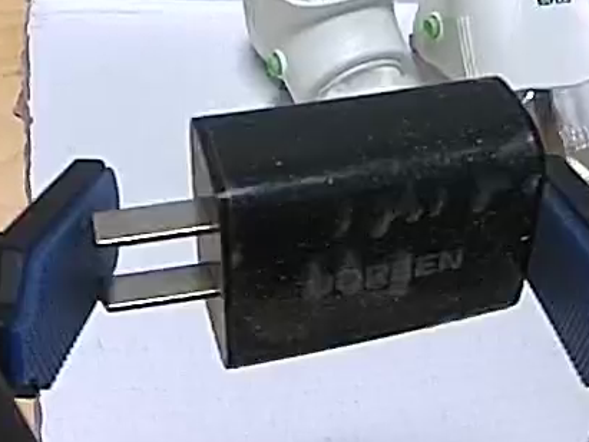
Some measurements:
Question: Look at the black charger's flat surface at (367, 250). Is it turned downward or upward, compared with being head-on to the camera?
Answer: down

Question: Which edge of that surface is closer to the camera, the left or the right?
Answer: left

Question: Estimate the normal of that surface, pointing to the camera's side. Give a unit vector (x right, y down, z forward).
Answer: x=0.21, y=0.56, z=-0.80

